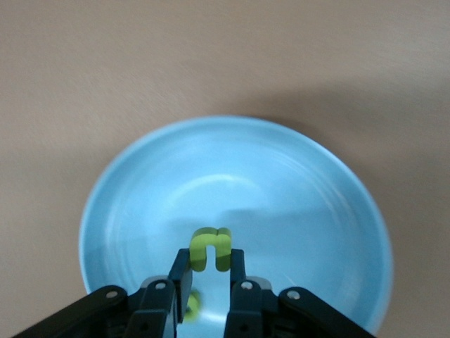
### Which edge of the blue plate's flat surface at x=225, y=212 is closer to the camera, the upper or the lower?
upper

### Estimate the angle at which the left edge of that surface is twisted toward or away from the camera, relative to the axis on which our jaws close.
5° away

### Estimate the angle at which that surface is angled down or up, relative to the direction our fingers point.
9° down

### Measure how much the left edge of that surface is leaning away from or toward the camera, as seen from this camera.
6° away

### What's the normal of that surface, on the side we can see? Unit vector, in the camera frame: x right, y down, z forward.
x=-0.09, y=0.22, z=-0.97

